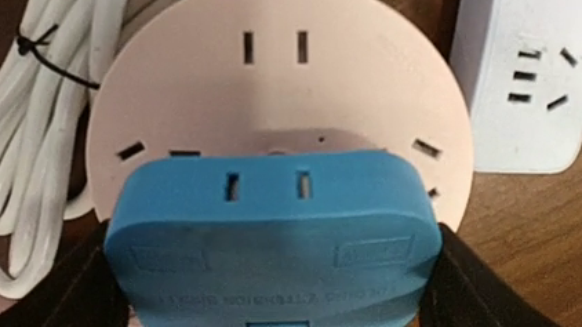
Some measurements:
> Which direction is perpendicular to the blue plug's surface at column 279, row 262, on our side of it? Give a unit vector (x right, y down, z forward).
(0.06, 0.62, -0.78)
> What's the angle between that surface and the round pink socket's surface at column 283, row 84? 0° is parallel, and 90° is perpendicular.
18°
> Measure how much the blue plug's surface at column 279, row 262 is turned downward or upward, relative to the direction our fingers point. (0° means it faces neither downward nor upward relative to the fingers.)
5° upward
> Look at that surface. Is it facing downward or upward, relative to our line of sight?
downward
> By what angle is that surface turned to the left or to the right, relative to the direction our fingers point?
2° to the right
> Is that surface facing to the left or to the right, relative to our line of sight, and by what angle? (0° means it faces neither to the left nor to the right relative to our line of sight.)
3° to the right
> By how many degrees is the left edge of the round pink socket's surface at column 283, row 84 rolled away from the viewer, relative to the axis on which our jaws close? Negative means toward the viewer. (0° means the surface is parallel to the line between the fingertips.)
2
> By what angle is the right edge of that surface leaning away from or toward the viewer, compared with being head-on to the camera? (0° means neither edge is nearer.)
1° toward the viewer
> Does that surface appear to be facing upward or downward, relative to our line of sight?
downward
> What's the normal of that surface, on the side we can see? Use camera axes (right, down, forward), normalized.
(0.00, 0.34, -0.94)
